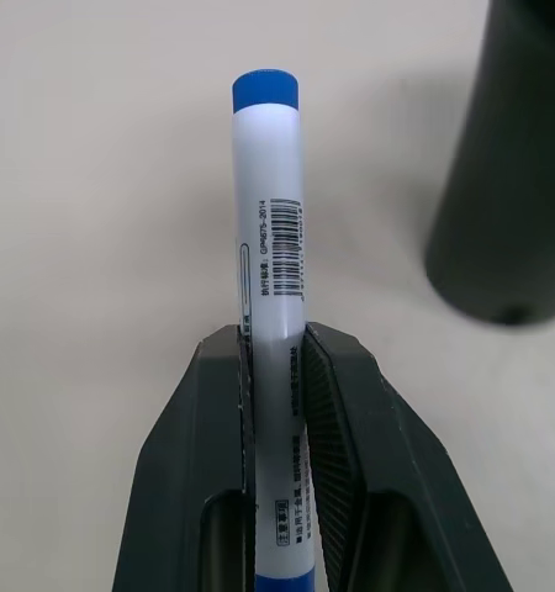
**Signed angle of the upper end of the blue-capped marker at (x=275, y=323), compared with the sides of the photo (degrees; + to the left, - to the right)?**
3

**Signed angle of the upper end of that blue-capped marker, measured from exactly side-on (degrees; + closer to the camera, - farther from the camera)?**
0

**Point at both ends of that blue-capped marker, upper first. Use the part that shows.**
(x=262, y=70) and (x=287, y=591)

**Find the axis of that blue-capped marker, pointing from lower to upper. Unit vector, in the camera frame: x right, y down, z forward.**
x=-0.05, y=-1.00, z=0.06

